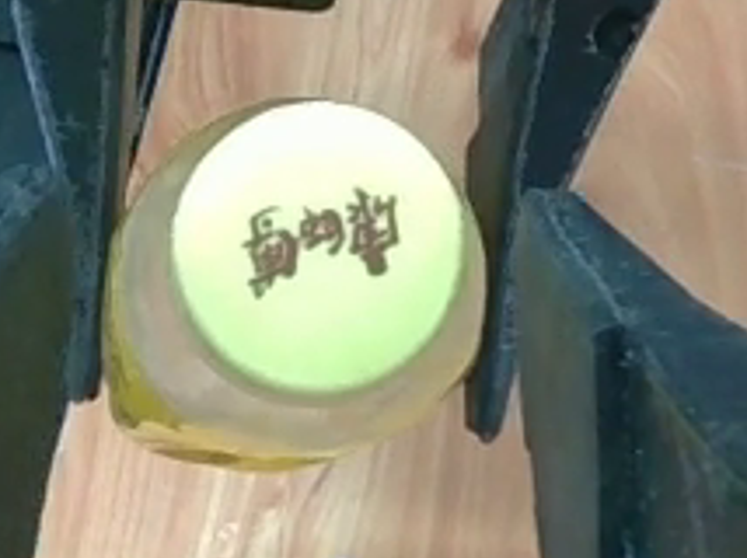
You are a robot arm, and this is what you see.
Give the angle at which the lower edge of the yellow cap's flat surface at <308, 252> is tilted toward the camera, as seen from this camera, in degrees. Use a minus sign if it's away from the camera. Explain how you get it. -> Normal (right, down, forward): (0.06, -0.07, -1.00)
Result: 5
